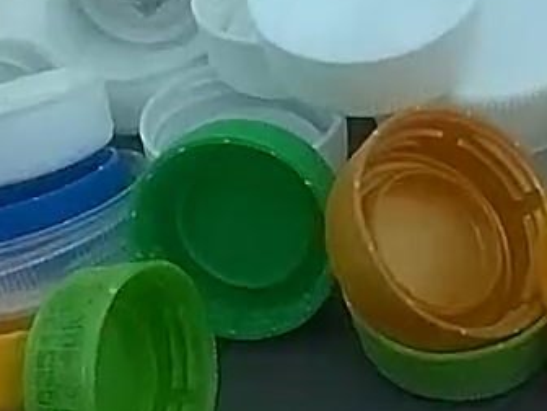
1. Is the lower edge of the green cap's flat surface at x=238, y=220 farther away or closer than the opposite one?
Farther away.
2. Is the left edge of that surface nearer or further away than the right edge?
Further away.
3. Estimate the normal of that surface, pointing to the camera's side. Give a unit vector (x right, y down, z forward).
x=-0.25, y=0.19, z=-0.95
